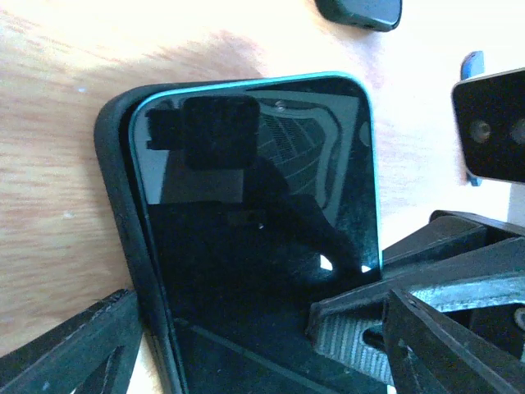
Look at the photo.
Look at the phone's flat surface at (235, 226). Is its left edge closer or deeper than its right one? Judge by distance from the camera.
Closer
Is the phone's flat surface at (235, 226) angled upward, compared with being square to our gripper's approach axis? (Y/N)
Y
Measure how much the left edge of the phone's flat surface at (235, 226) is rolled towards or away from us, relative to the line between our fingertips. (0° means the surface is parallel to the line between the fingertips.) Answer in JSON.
{"direction": "towards", "degrees": 16}
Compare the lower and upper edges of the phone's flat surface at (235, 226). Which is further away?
Lower
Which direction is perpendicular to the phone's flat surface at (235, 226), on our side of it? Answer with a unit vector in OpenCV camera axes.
[0.28, 0.17, -0.95]
